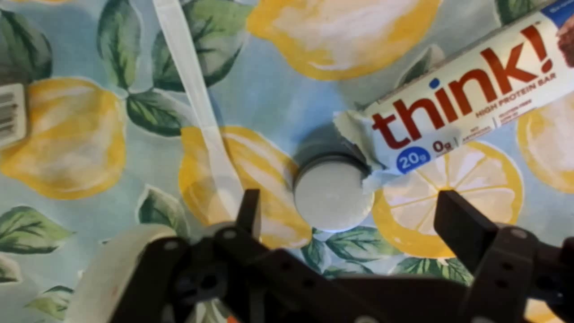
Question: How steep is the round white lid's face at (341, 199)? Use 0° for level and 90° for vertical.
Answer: 4 degrees

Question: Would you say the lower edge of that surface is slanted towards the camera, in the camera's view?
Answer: No

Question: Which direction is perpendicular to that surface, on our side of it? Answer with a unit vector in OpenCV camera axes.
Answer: [-0.11, 0.32, -0.94]

